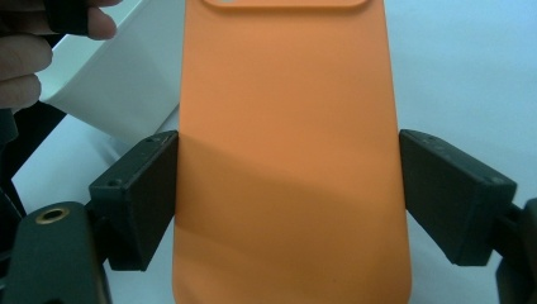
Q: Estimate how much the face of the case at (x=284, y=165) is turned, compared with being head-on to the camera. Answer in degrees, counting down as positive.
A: -4
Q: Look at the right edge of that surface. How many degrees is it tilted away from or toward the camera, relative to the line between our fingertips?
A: 0°
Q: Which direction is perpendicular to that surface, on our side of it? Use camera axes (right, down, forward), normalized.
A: x=0.00, y=-0.12, z=-0.99
